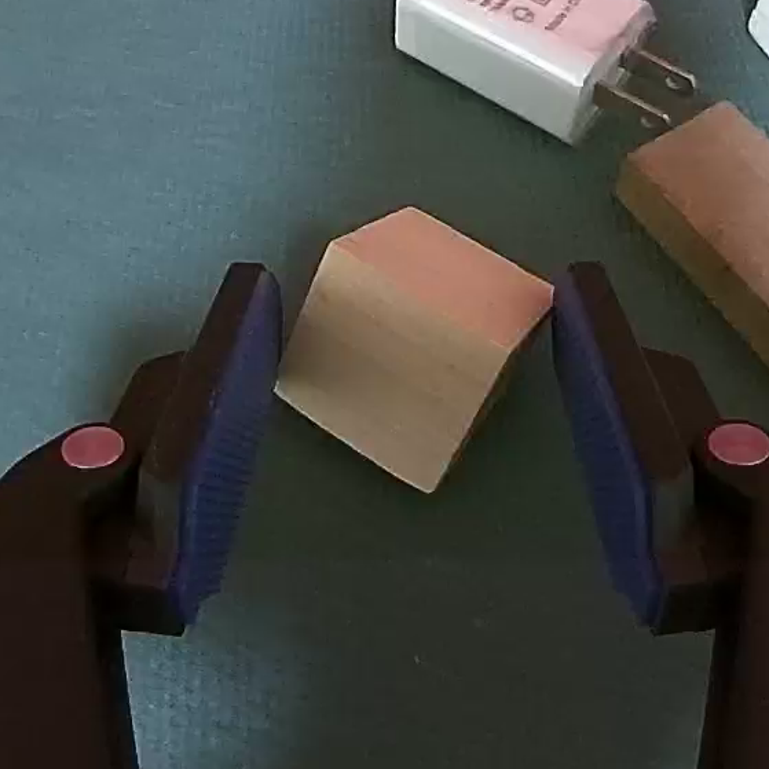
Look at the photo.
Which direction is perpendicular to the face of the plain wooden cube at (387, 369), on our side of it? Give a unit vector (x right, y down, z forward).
x=-0.44, y=0.46, z=-0.77
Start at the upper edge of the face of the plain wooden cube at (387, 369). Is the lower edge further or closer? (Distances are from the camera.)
Further
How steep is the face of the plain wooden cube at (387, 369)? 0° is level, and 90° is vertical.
57°
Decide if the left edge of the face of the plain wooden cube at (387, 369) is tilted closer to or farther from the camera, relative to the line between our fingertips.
Farther
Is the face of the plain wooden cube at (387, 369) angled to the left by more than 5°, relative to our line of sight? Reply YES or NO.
YES
